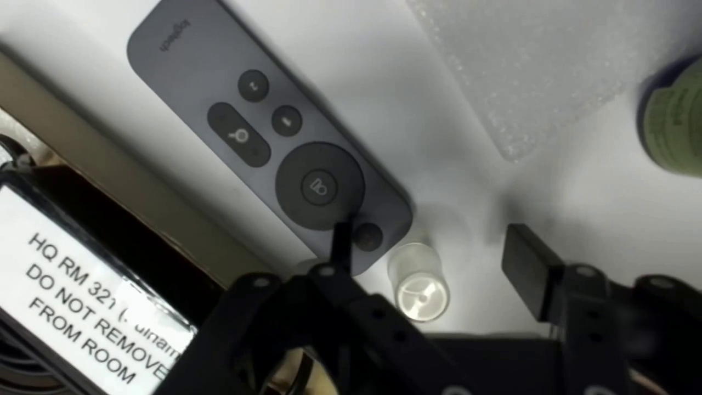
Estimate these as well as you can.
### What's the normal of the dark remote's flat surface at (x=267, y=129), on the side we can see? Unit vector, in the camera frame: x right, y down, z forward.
[-0.04, 0.18, -0.98]

